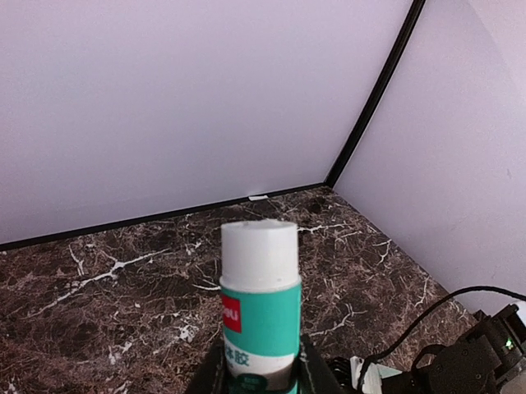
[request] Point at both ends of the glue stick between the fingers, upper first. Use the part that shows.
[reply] 260,220 and 262,393
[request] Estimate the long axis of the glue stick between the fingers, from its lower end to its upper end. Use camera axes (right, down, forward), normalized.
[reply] x=-0.02, y=-1.00, z=0.00
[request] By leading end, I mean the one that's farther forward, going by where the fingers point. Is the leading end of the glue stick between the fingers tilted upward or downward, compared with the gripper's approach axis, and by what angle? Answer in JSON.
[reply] {"direction": "up", "degrees": 66}
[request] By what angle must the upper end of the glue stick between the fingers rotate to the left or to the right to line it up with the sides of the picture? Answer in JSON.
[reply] {"turn": "right", "degrees": 1}
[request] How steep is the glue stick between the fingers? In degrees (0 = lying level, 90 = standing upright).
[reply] 51°
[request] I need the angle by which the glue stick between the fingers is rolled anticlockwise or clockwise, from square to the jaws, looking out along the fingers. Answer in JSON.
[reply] {"direction": "none", "degrees": 0}
